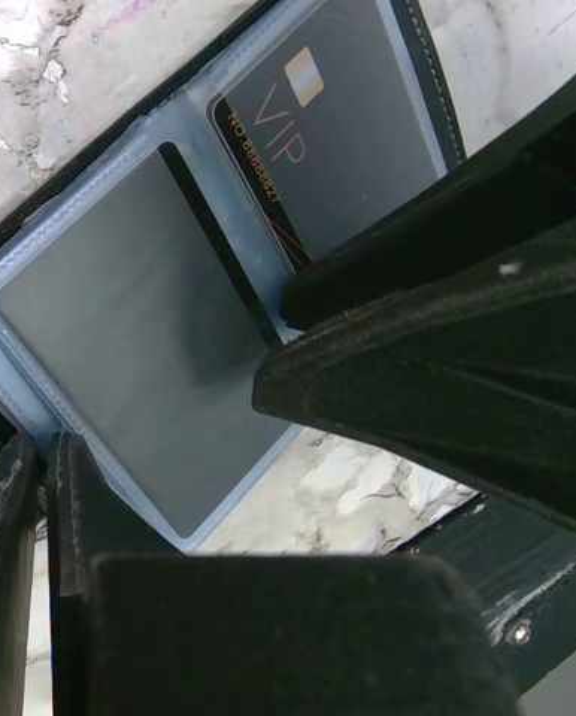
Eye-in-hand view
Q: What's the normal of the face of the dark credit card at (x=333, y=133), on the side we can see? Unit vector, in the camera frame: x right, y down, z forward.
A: x=0.68, y=0.23, z=-0.69
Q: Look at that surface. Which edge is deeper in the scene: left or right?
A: the right edge
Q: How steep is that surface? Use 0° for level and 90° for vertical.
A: 1°
